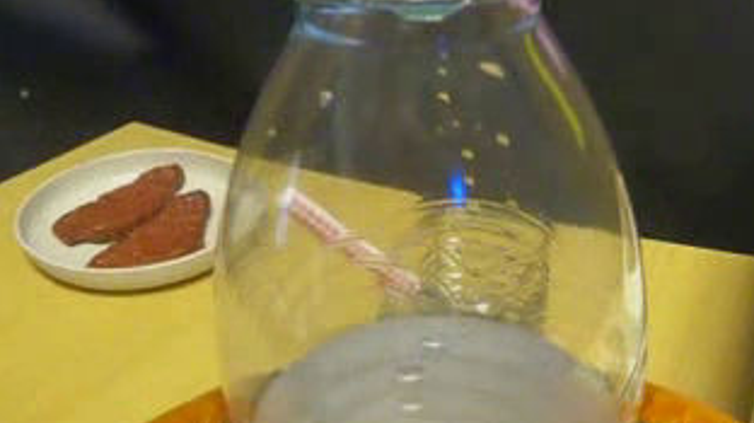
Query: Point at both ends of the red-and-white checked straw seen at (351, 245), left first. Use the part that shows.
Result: (287, 197) and (416, 291)
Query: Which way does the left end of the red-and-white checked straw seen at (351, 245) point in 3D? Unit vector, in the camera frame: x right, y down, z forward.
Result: [-0.77, -0.64, 0.07]
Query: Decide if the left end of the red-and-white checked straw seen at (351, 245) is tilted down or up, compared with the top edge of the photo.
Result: up
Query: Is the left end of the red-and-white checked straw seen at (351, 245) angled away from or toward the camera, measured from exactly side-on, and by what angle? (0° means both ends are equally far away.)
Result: 4° away from the camera
